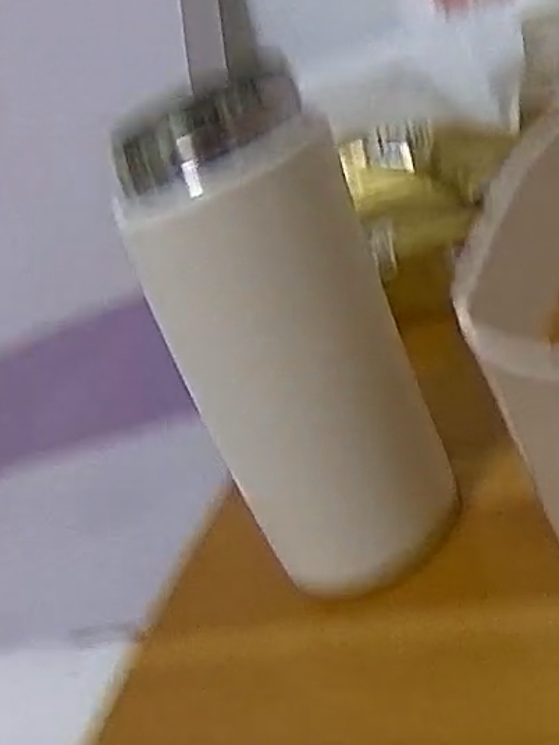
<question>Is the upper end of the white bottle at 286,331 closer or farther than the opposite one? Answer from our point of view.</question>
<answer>closer</answer>
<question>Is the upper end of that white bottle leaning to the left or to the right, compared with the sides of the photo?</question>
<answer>left</answer>
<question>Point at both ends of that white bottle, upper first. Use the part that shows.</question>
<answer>207,78 and 390,579</answer>
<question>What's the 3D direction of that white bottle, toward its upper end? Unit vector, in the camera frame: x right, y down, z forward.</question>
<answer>(-0.38, -0.84, -0.38)</answer>
